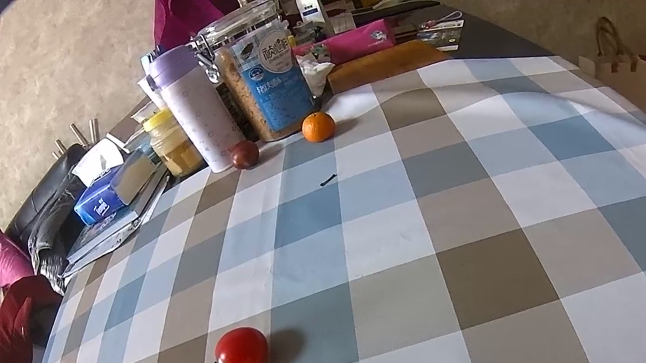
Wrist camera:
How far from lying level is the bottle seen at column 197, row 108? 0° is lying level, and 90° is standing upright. 85 degrees
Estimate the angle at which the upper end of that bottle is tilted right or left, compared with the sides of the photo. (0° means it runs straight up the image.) left by 29 degrees
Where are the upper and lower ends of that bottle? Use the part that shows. column 166, row 51 and column 230, row 166
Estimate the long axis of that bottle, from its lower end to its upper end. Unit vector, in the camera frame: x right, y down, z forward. (-0.37, -0.81, -0.46)
